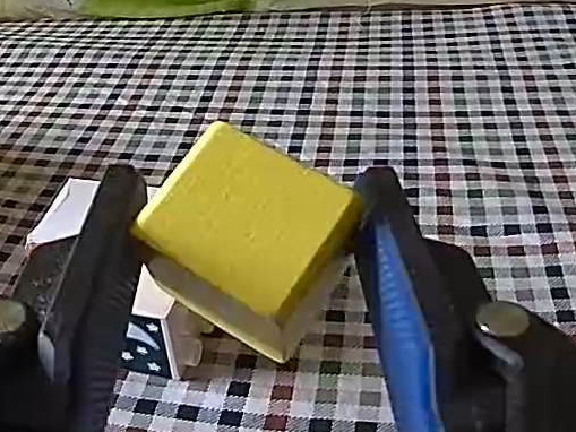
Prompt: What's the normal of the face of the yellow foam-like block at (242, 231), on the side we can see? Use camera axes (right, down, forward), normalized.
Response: x=0.02, y=-0.37, z=-0.93

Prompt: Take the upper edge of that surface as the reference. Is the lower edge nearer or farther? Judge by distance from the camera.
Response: Nearer

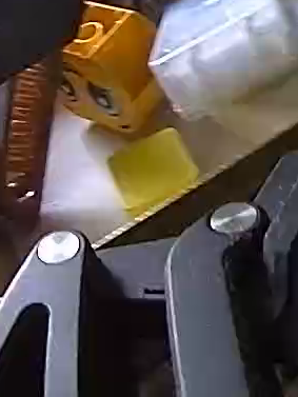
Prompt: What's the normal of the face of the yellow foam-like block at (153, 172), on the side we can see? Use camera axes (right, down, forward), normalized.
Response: x=-0.42, y=-0.60, z=-0.68

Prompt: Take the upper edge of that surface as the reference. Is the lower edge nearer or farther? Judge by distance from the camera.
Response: Nearer

